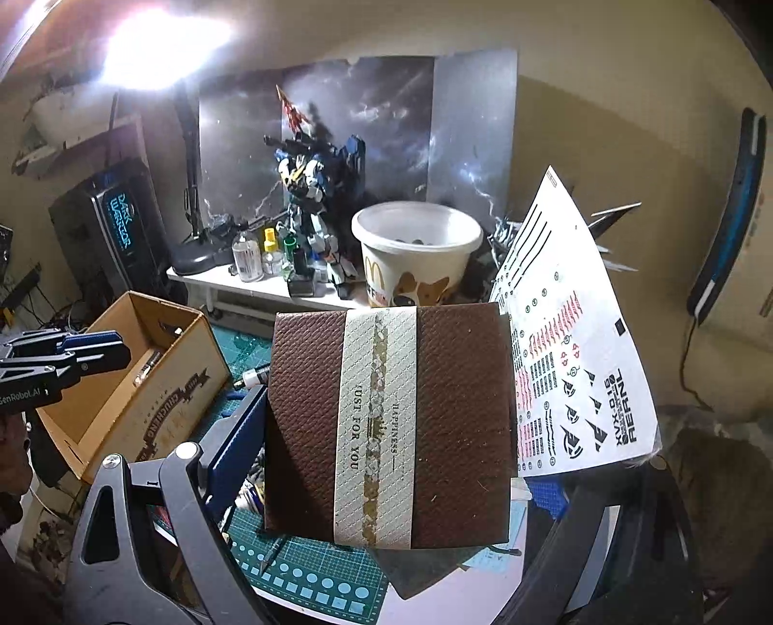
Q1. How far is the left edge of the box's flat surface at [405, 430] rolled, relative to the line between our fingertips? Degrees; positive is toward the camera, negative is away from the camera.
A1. -8

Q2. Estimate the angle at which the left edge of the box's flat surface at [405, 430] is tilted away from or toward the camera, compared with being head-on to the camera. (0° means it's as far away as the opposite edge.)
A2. Away from the camera by 4°

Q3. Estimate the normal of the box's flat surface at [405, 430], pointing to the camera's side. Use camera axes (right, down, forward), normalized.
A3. x=-0.12, y=-0.41, z=-0.90

